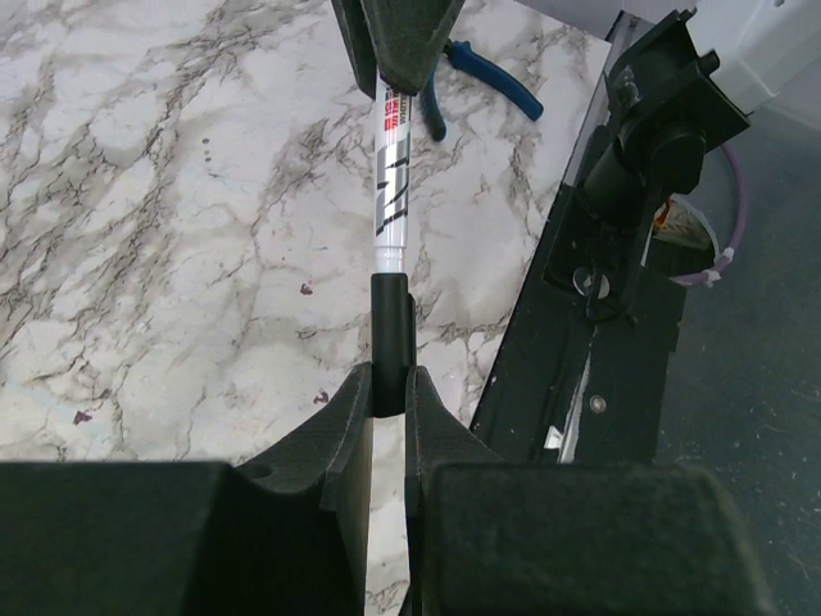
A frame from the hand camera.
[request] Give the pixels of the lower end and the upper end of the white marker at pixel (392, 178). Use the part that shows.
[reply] (389, 272) and (395, 75)
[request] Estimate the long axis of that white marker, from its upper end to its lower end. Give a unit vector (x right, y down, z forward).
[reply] (-0.04, 0.99, 0.13)
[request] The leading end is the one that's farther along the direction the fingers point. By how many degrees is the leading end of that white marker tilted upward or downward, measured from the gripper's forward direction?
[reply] 48 degrees upward
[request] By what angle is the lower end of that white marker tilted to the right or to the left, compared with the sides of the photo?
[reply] 2 degrees to the left
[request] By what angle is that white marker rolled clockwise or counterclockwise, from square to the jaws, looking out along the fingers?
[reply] 3 degrees clockwise
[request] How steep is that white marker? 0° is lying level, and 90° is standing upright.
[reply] 36 degrees
